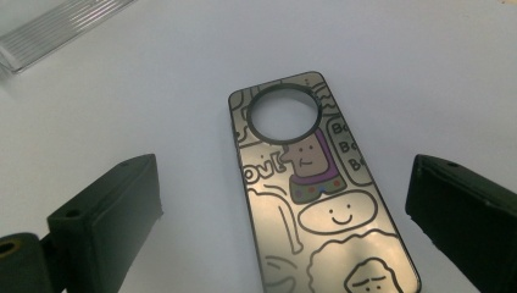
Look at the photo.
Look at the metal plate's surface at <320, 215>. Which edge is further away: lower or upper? upper
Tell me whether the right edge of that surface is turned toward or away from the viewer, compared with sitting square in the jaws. toward
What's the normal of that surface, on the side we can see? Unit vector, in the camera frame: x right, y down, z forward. (-0.18, -0.48, -0.86)
